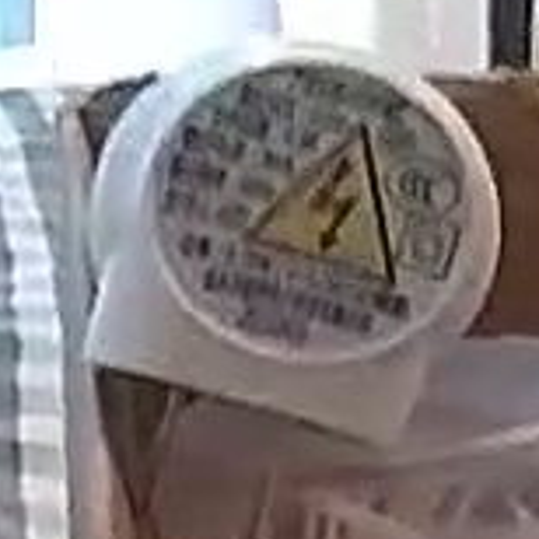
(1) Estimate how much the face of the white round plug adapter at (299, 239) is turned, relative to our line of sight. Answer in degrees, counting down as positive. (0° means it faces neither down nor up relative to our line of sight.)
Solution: -4
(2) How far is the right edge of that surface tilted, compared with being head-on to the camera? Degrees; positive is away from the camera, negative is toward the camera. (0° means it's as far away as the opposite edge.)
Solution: 8
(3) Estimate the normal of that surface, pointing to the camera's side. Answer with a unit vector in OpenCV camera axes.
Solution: [0.12, -0.06, -0.99]
